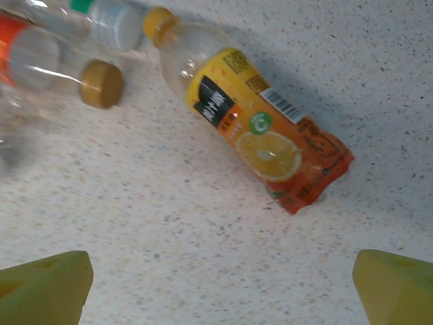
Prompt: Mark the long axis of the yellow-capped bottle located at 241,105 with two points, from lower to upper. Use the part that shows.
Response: 325,192 and 148,11

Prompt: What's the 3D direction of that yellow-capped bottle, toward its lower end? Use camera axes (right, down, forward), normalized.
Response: (0.64, 0.73, -0.24)

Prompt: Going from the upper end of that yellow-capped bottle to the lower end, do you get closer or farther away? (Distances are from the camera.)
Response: closer

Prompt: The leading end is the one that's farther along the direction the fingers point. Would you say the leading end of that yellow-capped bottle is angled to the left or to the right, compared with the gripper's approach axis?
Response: left

